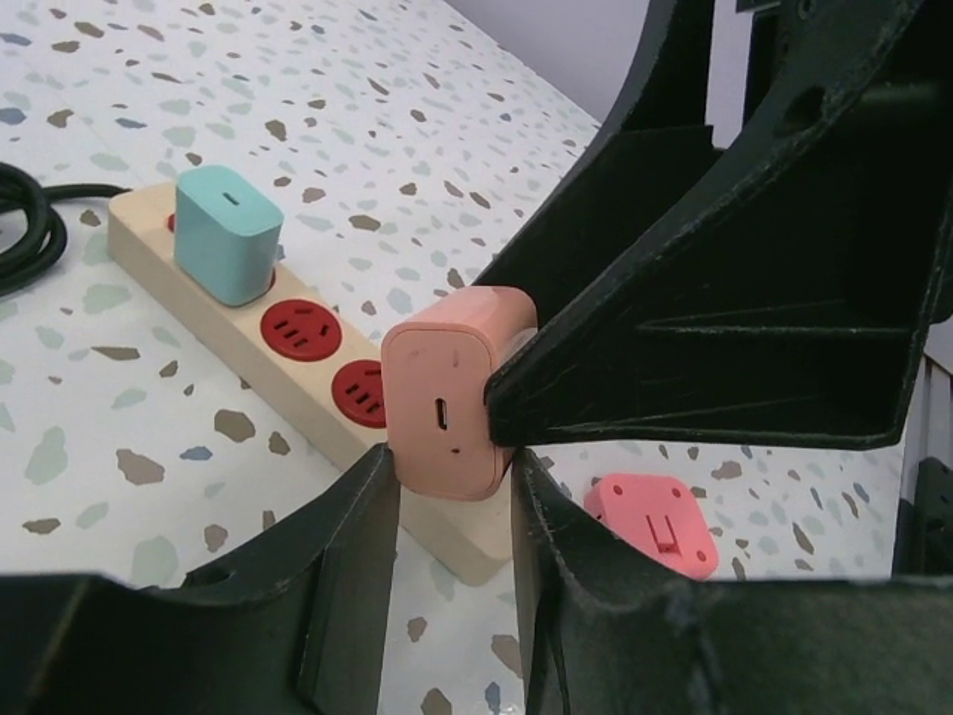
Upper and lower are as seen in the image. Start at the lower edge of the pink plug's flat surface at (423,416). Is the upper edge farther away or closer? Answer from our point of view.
Closer.

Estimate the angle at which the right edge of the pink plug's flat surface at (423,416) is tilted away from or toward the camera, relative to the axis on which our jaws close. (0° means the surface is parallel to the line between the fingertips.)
Toward by 16 degrees.

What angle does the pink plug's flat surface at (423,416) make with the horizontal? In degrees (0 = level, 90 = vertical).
69 degrees.

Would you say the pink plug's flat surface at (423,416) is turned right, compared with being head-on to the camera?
No.

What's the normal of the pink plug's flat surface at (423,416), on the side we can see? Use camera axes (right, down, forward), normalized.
(-0.27, 0.27, -0.92)

